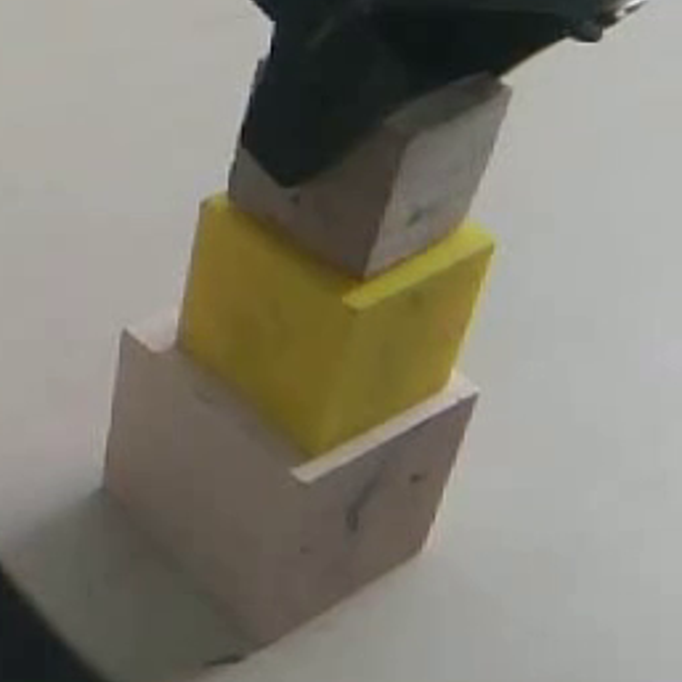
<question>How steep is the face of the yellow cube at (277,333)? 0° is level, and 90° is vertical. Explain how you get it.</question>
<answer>Normal (right, down, forward): [-0.67, 0.36, -0.66]
Up: [0.20, -0.74, -0.64]
Result: 89 degrees.</answer>
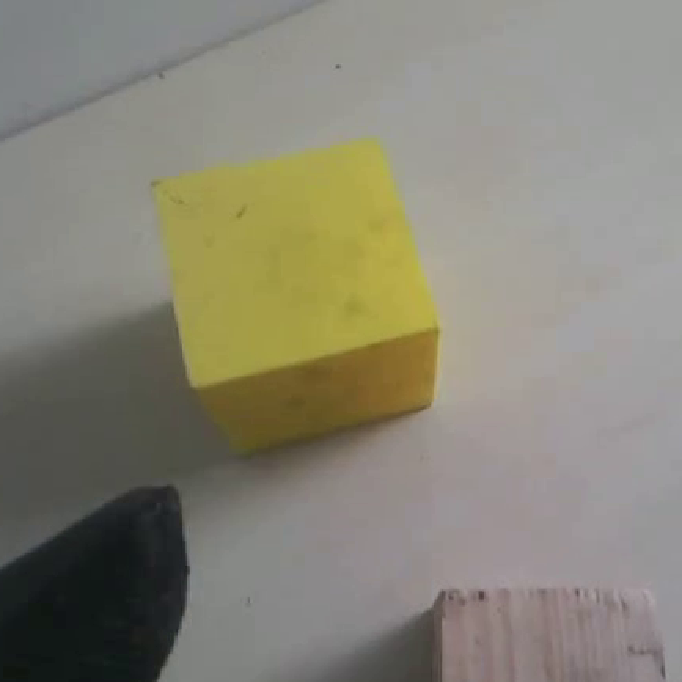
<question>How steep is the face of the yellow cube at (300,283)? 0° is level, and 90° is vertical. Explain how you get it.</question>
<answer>Normal (right, down, forward): [-0.07, -0.42, -0.91]
Up: [-0.06, -0.40, -0.91]
Result: 1 degree.</answer>
